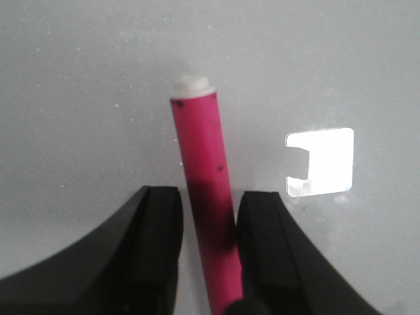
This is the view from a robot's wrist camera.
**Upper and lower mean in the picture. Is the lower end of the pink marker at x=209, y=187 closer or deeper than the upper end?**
deeper

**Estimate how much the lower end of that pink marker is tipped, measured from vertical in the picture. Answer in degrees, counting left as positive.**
-10

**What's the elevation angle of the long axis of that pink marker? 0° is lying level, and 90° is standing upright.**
0 degrees

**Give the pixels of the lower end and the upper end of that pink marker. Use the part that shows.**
x=229, y=313 and x=190, y=75

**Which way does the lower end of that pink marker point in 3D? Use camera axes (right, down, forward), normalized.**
x=0.15, y=0.92, z=0.36

